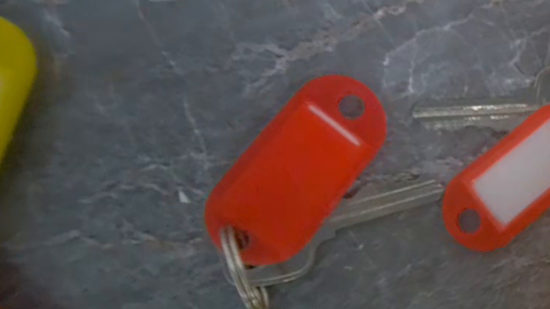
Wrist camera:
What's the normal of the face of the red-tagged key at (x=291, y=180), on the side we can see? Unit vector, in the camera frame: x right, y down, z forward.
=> (-0.18, -0.12, -0.98)
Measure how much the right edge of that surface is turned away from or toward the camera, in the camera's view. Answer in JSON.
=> {"direction": "toward", "degrees": 9}
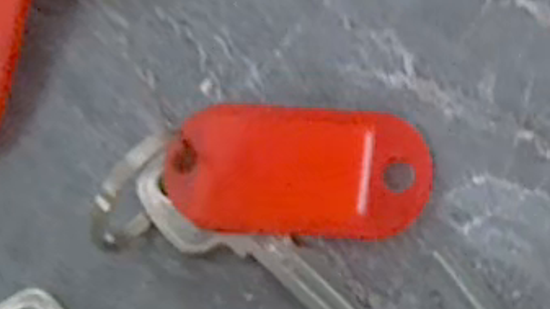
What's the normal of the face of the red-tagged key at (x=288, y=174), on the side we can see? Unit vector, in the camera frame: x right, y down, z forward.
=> (-0.25, -0.32, -0.92)
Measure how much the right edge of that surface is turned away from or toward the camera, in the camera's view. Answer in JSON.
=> {"direction": "toward", "degrees": 14}
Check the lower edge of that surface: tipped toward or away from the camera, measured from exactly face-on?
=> toward
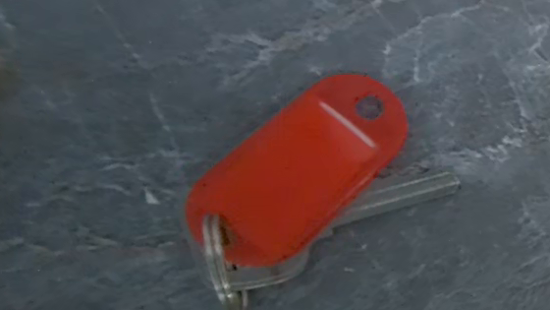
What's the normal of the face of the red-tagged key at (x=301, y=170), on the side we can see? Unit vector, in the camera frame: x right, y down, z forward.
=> (-0.21, -0.25, -0.95)
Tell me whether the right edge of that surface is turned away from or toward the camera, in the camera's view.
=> toward
